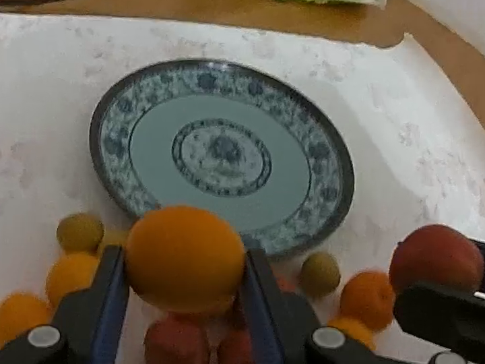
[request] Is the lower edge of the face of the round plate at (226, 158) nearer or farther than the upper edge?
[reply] nearer
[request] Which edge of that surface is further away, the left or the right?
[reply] right
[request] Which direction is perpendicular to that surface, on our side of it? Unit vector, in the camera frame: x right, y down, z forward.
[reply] [0.27, -0.62, -0.74]
